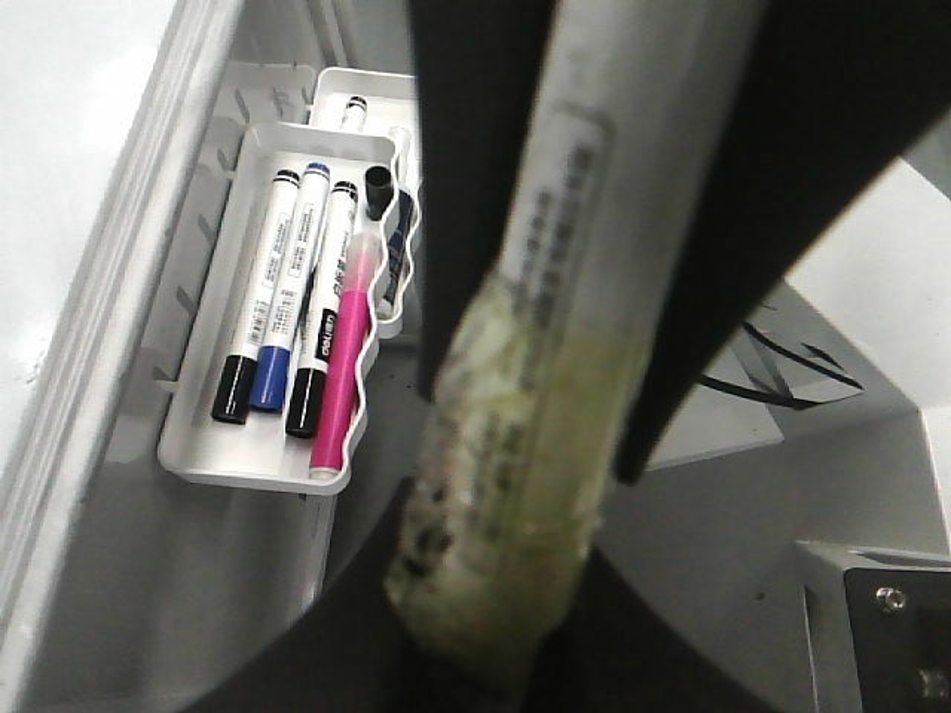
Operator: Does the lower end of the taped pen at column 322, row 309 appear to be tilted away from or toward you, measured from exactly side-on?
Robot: toward
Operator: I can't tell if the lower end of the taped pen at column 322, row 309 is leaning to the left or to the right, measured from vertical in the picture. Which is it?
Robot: left
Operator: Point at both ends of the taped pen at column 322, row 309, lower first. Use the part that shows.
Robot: column 299, row 437 and column 345, row 181
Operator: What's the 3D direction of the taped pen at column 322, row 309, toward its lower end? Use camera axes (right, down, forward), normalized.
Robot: (-0.06, 0.90, -0.44)
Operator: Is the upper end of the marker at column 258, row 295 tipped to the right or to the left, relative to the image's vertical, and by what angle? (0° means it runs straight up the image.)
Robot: right by 15 degrees
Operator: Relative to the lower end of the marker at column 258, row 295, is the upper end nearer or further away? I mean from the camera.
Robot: further away
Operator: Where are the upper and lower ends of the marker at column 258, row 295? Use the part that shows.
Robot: column 290, row 171 and column 224, row 422
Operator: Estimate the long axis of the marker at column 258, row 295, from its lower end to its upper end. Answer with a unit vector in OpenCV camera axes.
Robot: (0.10, -0.91, 0.39)
